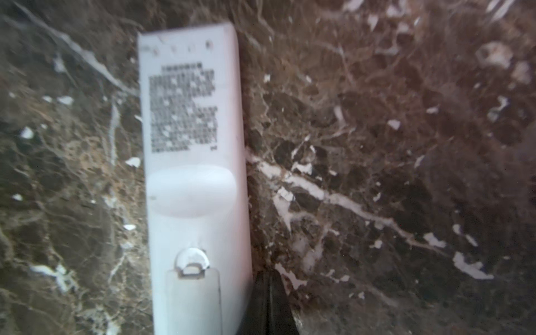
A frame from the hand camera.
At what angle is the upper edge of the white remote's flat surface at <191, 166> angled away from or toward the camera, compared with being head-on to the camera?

3 deg away

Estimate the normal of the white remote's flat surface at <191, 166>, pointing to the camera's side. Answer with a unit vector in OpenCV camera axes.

[-0.06, -0.04, -1.00]

